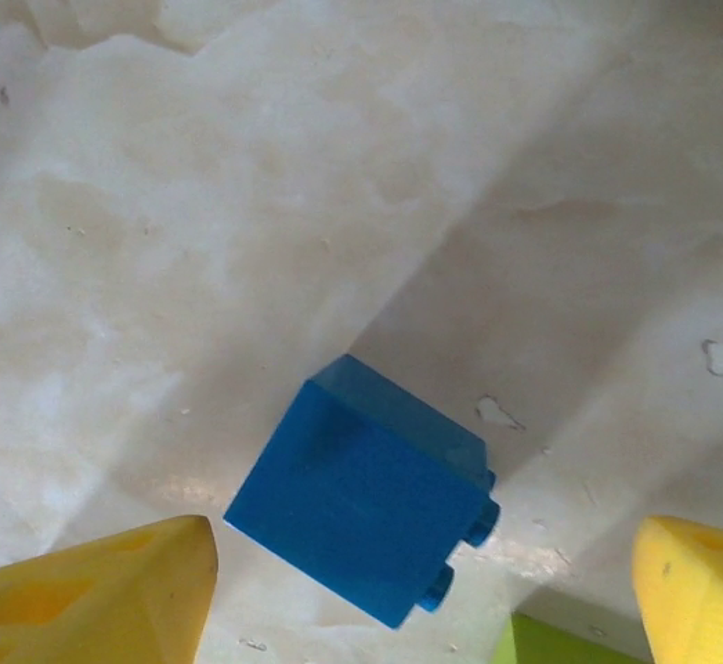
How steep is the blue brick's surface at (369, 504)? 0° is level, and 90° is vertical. 3 degrees
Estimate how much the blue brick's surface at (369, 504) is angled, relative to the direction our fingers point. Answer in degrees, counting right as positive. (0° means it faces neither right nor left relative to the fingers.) -3
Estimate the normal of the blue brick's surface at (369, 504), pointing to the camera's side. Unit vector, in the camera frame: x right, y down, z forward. x=-0.15, y=0.07, z=-0.99
